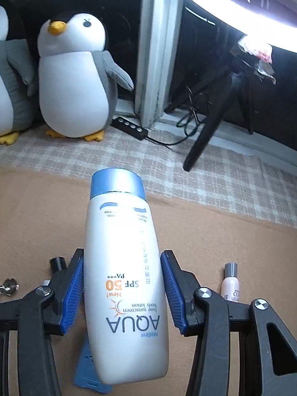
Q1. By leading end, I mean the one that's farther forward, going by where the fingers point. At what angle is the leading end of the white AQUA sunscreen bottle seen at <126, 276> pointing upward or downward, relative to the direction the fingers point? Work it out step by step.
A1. Ends: upper <117, 167>; lower <135, 383>
Axis, lower to upper (right, down, forward): (-0.14, -0.82, 0.55)
Fingers: (-0.12, -0.23, 0.97)
Result: Up by 43 deg

